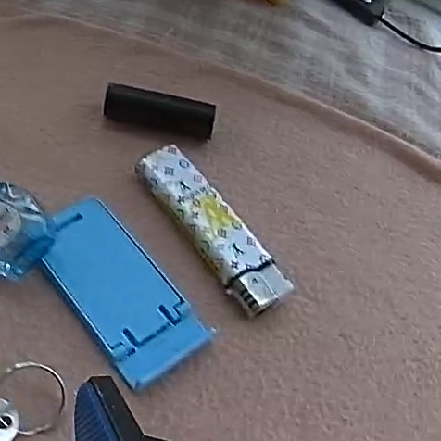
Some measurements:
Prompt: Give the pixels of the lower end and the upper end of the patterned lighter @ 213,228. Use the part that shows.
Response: 274,306 and 148,152

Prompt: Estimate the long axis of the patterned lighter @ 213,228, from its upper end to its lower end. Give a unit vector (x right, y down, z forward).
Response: (0.62, 0.71, -0.33)

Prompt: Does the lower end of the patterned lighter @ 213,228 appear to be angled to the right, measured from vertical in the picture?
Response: yes

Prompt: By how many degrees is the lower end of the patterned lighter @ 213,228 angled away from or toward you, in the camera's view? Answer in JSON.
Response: {"direction": "toward", "degrees": 20}

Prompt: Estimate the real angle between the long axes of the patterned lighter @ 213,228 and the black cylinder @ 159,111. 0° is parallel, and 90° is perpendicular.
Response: 43°

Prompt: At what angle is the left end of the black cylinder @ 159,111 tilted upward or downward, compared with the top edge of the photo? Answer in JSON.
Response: {"direction": "up", "degrees": 12}

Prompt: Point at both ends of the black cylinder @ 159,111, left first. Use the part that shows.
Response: 103,100 and 214,124

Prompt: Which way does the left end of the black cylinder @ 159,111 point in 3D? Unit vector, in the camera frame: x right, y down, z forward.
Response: (-0.97, -0.24, -0.10)

